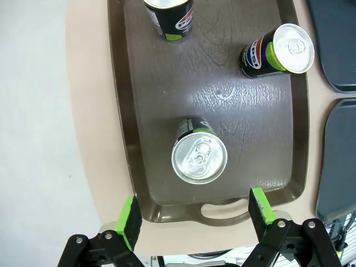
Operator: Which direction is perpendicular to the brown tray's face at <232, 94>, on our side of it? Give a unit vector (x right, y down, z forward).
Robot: x=-0.01, y=0.21, z=-0.98
